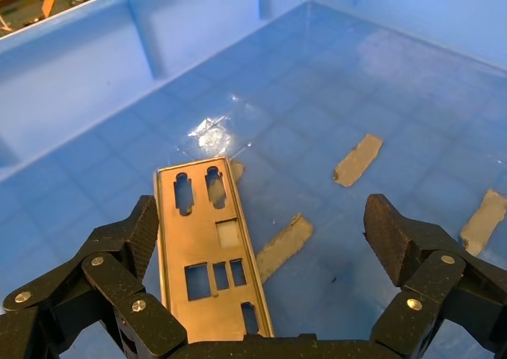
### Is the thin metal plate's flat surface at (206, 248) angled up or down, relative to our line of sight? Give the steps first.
Normal (right, down, forward): (-0.05, -0.60, -0.80)
Result: up

